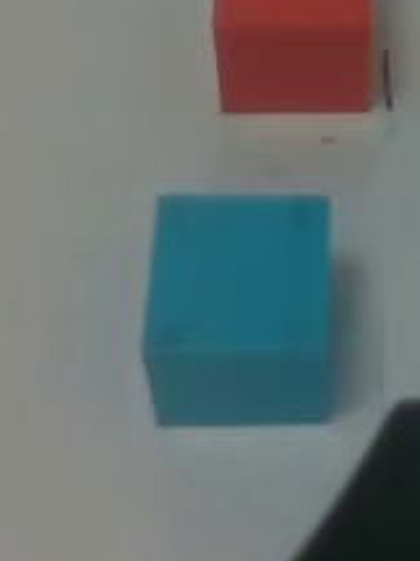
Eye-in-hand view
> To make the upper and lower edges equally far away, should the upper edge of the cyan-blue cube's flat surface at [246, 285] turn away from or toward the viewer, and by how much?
turn it toward the viewer by 25°
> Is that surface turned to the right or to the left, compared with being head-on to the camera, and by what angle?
0°
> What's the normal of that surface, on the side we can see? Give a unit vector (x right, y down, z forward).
x=-0.03, y=-0.43, z=-0.90
